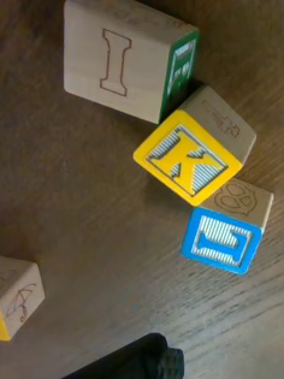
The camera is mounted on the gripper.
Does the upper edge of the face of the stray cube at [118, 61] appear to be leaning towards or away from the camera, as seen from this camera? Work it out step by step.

Normal (right, down, forward): x=-0.37, y=0.53, z=-0.76
Result: towards

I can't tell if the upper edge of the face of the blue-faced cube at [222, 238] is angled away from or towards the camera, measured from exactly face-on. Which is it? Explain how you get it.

Normal (right, down, forward): x=-0.38, y=0.51, z=-0.77
Result: towards

